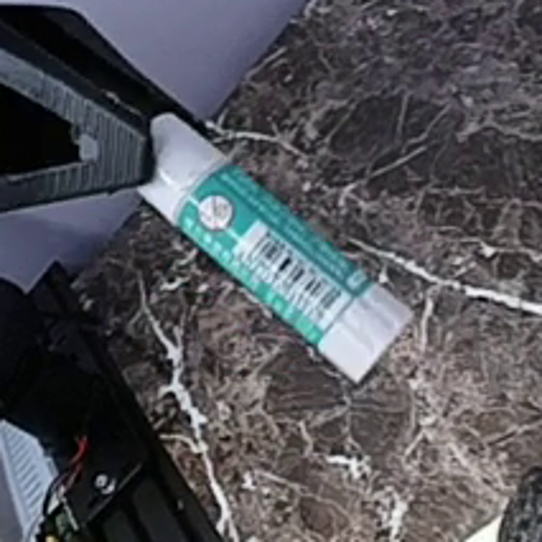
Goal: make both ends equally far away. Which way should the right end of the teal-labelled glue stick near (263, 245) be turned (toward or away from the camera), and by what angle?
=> Turn it 7 degrees away from the camera
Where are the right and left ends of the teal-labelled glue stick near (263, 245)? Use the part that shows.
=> (387, 349) and (139, 139)
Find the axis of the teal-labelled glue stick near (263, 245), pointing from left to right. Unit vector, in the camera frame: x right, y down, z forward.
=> (0.76, 0.65, -0.09)
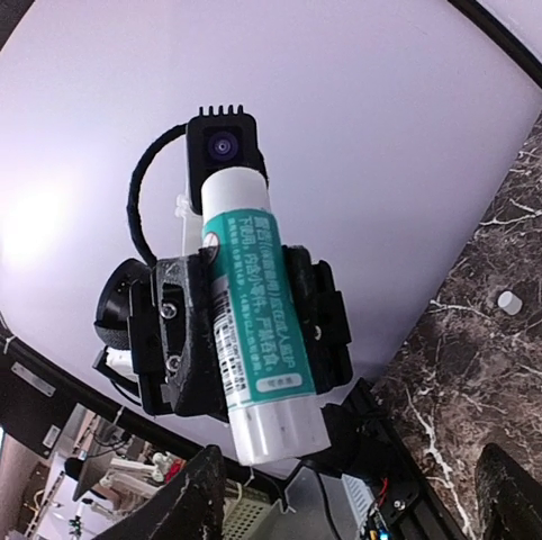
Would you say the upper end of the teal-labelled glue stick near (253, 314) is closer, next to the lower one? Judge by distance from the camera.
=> No
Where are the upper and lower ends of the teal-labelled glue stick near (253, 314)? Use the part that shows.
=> (232, 167) and (284, 459)
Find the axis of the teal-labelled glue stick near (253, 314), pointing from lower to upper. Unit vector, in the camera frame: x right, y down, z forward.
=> (-0.17, -0.91, 0.38)
